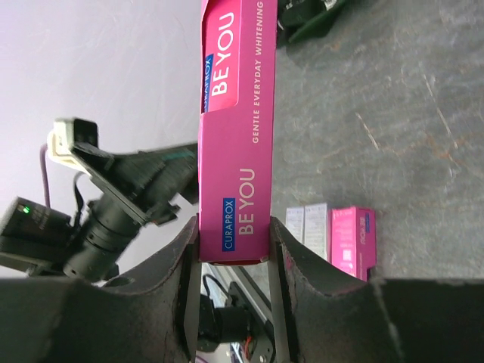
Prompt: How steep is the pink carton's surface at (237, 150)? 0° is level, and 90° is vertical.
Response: 73°

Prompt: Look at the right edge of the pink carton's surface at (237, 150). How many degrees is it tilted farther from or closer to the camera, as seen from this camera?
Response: farther by 7°

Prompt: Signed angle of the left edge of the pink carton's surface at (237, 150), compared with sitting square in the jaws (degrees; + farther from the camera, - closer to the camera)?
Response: -8

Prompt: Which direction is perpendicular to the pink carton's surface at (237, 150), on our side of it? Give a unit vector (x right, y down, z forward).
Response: [0.14, -0.01, -0.99]

